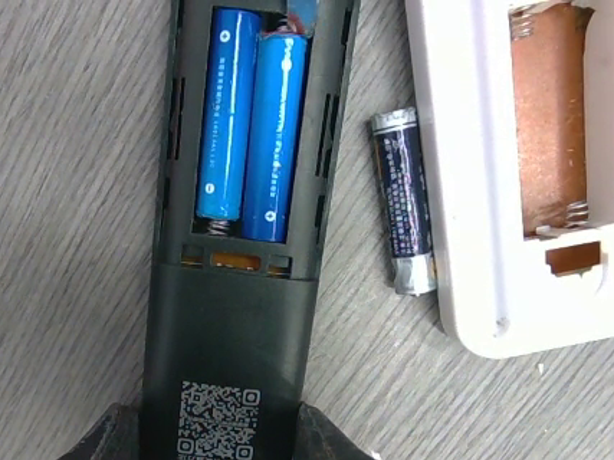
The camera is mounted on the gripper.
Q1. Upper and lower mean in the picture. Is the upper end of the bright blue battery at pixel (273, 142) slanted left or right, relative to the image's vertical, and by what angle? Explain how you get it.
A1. Ends: upper (286, 33); lower (261, 240)
Result: right by 7°

